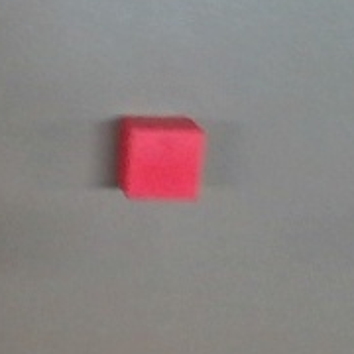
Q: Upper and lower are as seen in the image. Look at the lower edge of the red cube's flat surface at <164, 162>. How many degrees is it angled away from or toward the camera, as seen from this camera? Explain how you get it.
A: Normal (right, down, forward): x=0.12, y=0.15, z=-0.98
Result: 7° away from the camera
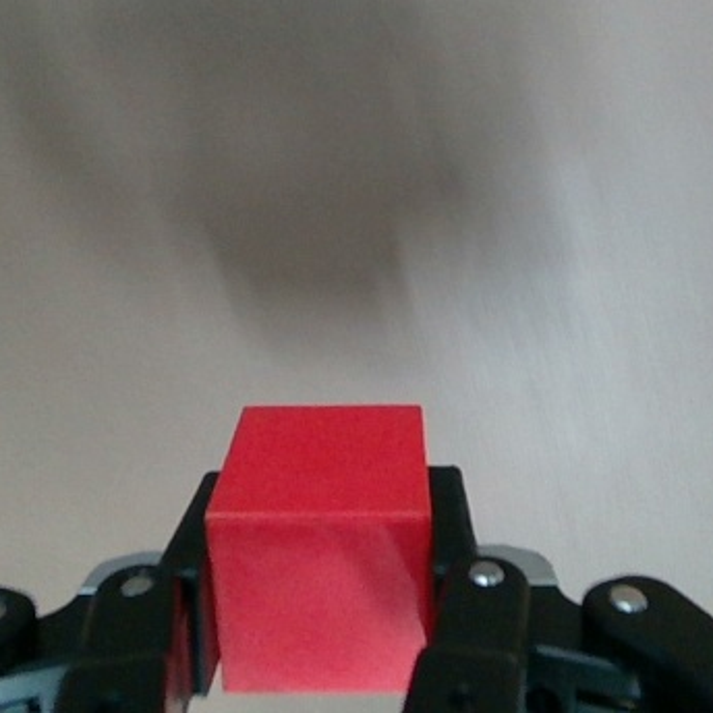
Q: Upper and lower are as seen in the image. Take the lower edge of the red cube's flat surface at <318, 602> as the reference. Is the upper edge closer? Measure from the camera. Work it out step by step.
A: Normal (right, down, forward): x=-0.03, y=0.32, z=-0.95
Result: yes
